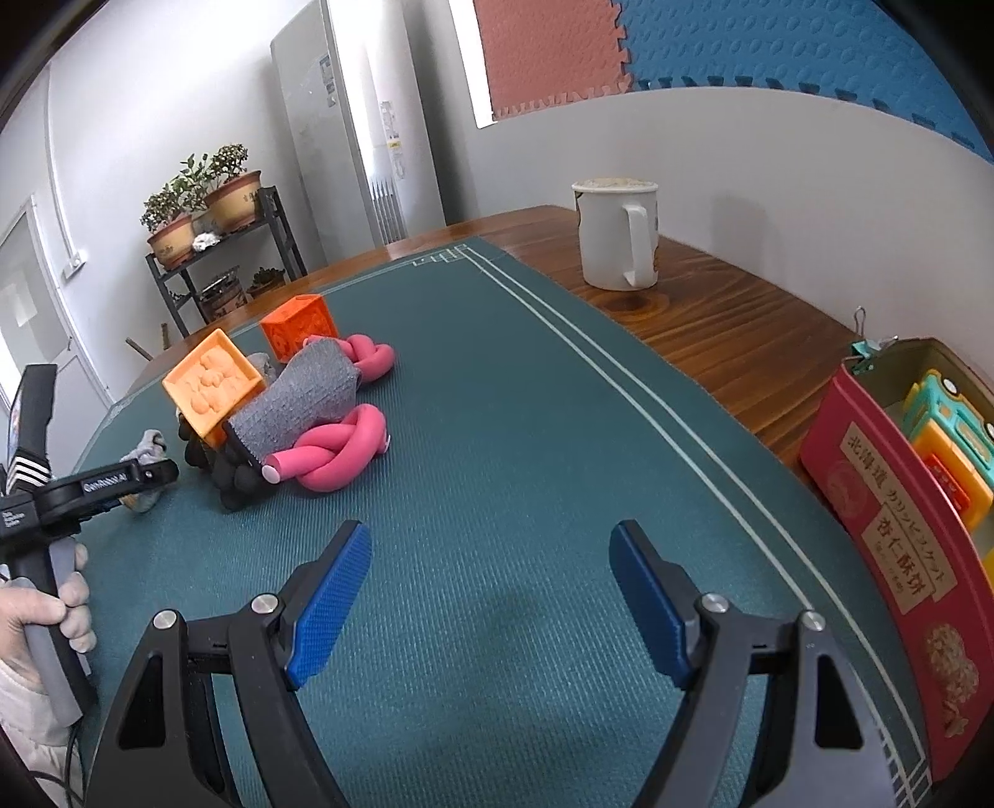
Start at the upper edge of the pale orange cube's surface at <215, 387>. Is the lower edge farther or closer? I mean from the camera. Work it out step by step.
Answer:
Normal (right, down, forward): [0.36, -0.37, -0.86]
Result: Closer.
